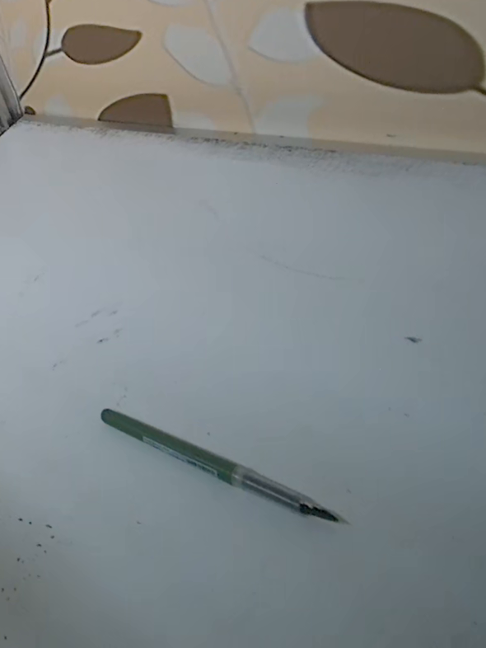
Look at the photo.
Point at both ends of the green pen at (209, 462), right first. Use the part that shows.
(344, 522) and (101, 414)

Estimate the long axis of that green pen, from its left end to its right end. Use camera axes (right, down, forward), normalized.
[0.93, 0.18, -0.33]

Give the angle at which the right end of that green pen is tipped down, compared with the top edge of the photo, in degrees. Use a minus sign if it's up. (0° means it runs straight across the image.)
24

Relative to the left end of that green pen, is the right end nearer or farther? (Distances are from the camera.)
nearer

